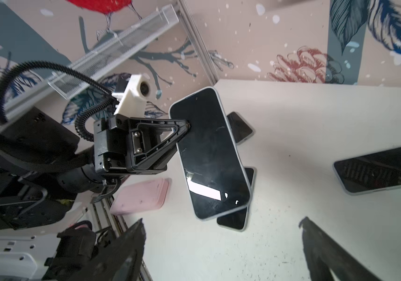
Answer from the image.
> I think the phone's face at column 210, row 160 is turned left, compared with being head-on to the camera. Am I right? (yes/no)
yes
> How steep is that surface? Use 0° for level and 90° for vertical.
33°
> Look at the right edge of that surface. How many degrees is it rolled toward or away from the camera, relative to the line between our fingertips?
toward by 15°
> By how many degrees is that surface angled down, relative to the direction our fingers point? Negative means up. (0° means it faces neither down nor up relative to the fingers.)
-36
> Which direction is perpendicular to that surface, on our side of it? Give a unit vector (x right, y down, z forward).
(-0.39, -0.15, -0.91)
